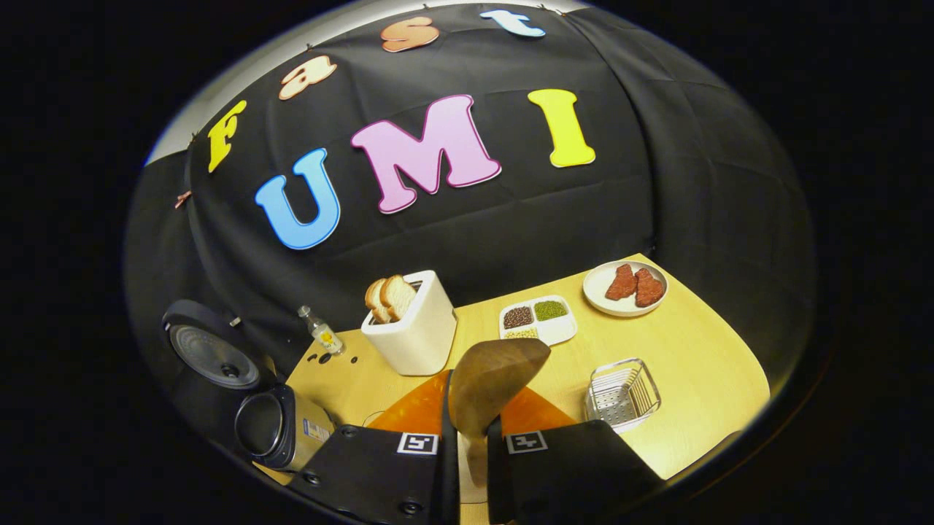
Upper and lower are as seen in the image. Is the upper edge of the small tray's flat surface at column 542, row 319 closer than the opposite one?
no

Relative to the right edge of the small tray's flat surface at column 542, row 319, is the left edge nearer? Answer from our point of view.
no

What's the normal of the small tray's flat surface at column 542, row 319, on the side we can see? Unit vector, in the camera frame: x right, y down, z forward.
[-0.32, -0.86, -0.39]

